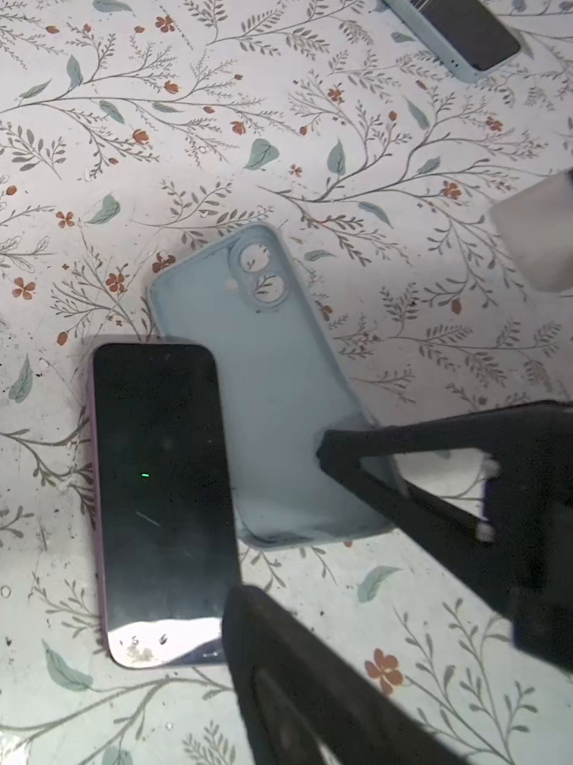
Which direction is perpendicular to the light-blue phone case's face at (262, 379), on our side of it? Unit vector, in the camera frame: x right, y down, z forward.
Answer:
(-0.09, 0.00, -1.00)
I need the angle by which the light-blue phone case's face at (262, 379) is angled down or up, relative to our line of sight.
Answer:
0°
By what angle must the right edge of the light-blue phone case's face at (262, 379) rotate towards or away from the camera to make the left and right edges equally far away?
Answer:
Turn it 7° away from the camera
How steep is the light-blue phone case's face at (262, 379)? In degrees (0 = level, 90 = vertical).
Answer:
45°
